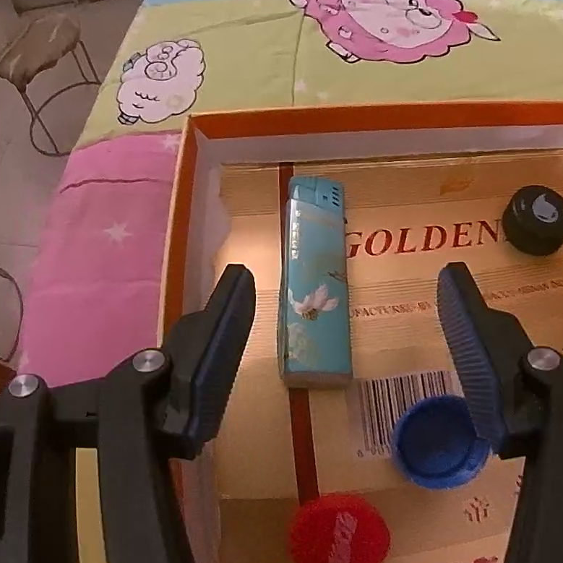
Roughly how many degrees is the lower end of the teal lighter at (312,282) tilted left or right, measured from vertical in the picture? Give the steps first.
Ends: lower (313,389); upper (312,175)
Result: 0 degrees.
